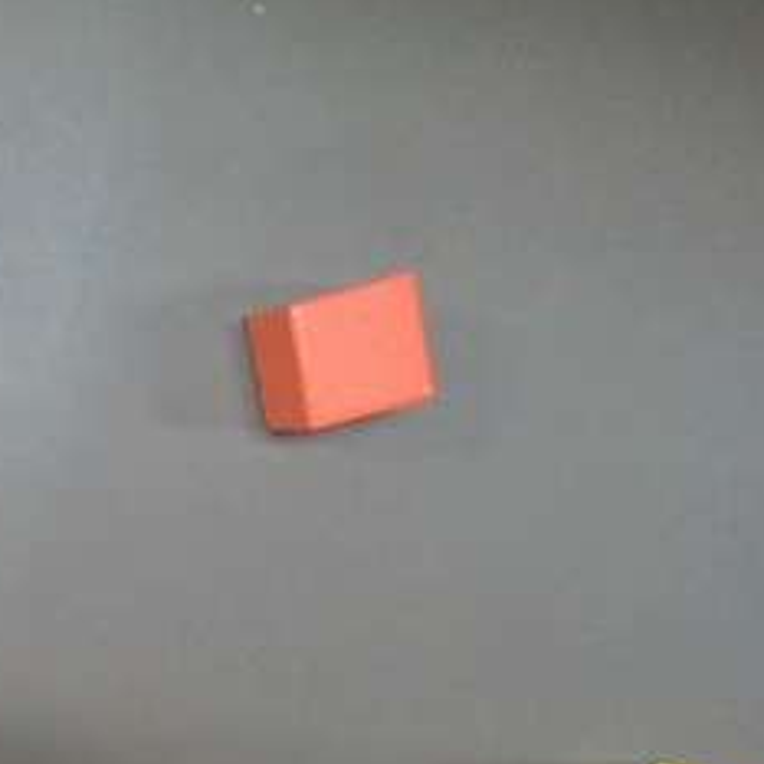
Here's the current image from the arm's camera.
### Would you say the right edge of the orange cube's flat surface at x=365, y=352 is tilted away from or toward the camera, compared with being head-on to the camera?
Away

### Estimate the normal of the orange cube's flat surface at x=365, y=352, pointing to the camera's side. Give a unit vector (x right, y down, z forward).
(0.44, 0.04, -0.90)

